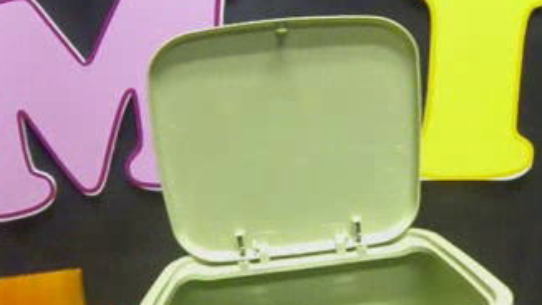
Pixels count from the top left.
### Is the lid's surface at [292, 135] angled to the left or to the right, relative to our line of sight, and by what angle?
4° to the right

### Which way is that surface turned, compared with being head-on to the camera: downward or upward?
downward

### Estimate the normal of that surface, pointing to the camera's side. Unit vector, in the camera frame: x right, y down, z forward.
[0.03, 0.18, -0.98]

